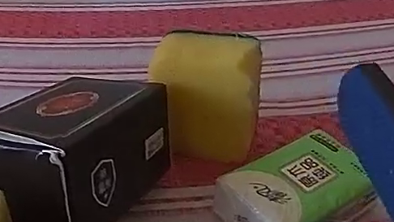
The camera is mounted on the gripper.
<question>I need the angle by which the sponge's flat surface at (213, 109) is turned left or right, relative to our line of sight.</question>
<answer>left by 3°</answer>
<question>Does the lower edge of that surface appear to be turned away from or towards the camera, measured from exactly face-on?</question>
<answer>away from the camera</answer>
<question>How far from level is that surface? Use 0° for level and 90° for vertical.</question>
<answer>88°</answer>
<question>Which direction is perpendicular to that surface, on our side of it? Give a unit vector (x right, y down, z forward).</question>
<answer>x=-0.08, y=0.56, z=-0.83</answer>
